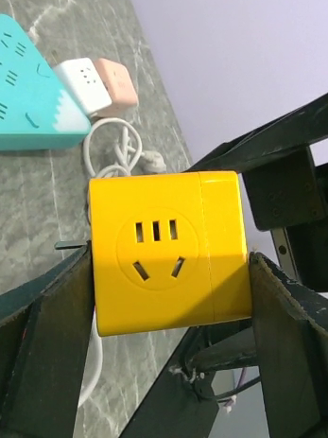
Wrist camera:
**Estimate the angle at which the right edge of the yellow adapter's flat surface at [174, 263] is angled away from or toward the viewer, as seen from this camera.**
Away from the viewer by 1°.

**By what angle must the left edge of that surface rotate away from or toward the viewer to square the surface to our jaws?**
Turn it away from the viewer by 5°.

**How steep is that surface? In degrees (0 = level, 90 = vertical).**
64°.

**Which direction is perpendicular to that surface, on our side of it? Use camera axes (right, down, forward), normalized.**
(0.00, 0.01, -1.00)

